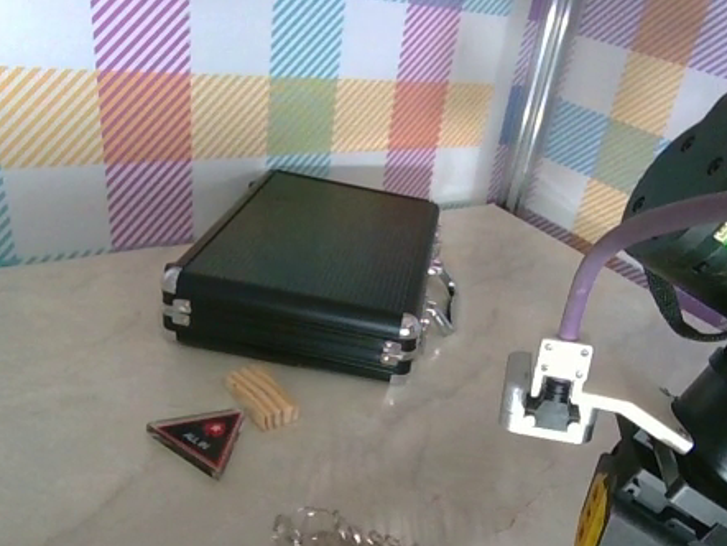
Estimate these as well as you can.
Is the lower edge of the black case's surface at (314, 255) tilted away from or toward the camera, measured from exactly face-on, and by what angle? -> 64 deg toward.
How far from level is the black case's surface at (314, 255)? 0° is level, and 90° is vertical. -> 1 deg.
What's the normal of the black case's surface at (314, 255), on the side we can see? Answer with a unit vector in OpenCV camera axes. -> x=0.14, y=-0.88, z=-0.44
